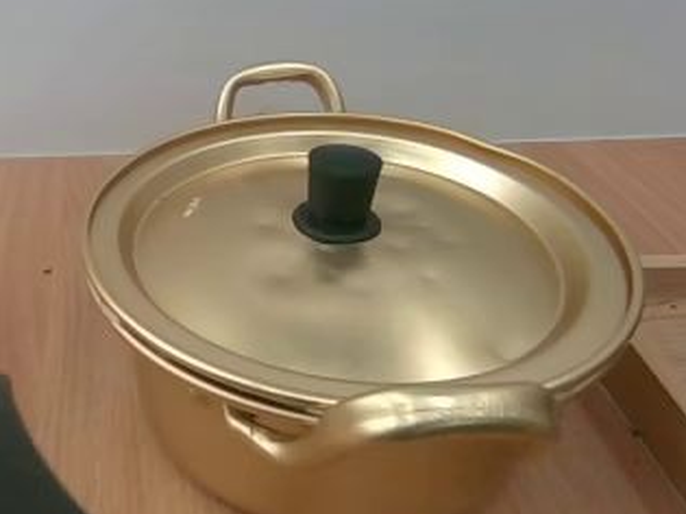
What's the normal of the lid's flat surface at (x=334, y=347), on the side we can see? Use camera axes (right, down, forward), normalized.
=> [0.10, -0.82, -0.56]
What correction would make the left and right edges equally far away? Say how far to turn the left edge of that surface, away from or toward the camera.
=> turn it away from the camera by 9°
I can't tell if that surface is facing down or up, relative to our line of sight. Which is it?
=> up
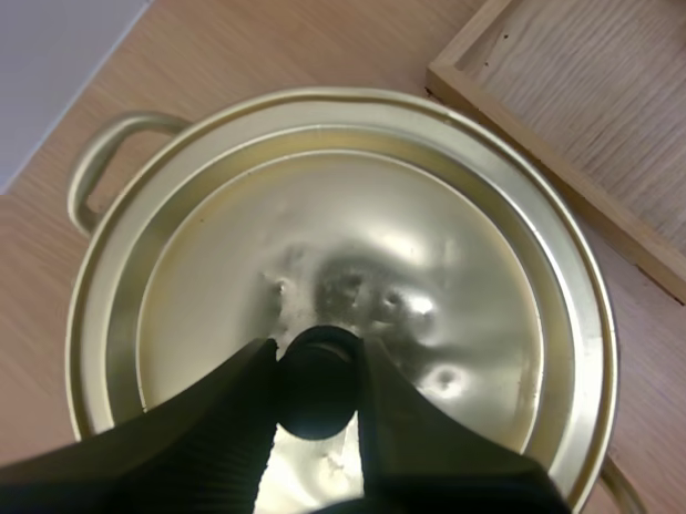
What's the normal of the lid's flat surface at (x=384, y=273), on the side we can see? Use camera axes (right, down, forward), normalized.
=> [-0.13, 0.03, -0.99]
